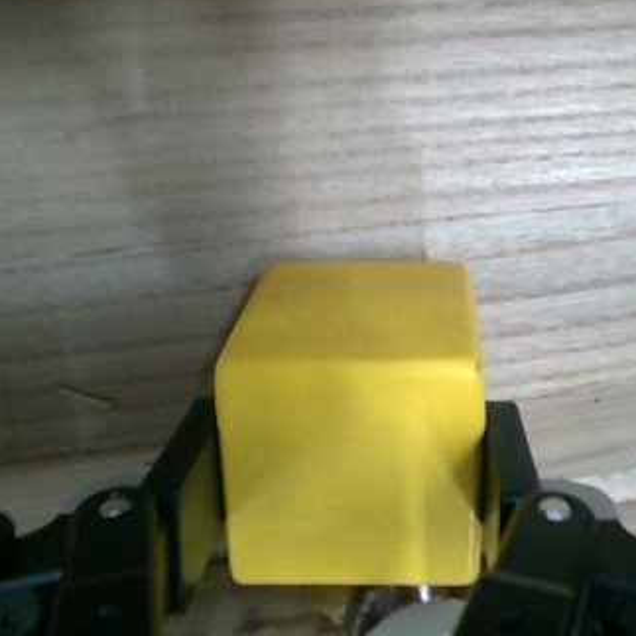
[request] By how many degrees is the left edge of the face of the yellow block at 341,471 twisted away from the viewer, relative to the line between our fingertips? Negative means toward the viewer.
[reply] 1
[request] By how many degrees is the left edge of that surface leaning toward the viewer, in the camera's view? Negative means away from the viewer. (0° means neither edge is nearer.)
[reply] -6
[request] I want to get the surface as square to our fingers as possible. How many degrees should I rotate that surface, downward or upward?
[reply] Turn it 5° up.
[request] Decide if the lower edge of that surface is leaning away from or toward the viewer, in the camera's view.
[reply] Away.
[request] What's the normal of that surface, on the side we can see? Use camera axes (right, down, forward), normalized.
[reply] [-0.12, 0.39, -0.91]
